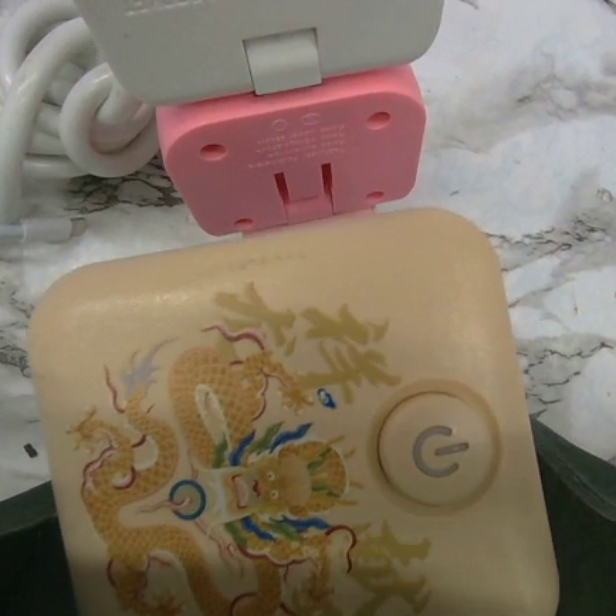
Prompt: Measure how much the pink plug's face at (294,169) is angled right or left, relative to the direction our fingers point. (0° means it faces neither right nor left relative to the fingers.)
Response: 15 degrees right

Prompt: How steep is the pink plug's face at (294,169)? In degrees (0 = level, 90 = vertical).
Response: 73 degrees

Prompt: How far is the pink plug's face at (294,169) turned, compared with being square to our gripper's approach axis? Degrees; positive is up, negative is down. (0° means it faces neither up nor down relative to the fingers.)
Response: -24

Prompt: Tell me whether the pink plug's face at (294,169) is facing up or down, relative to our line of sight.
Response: down

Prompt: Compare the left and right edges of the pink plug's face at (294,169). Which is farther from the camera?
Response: right

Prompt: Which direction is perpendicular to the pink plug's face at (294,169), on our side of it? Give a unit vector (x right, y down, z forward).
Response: x=0.21, y=0.91, z=-0.36

